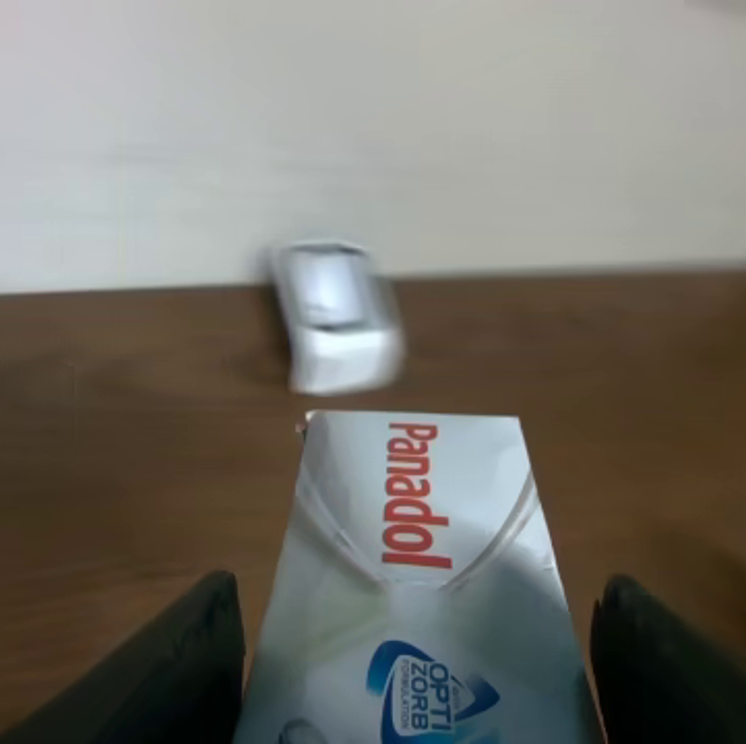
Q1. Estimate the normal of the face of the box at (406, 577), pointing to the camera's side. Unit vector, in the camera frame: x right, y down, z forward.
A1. x=-0.07, y=-0.79, z=-0.61

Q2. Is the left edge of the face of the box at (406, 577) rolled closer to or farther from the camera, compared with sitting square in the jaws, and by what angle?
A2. farther by 2°

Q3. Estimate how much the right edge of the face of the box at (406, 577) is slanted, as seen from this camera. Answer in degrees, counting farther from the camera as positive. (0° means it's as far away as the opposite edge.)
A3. -3

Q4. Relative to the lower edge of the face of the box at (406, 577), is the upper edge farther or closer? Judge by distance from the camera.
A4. farther

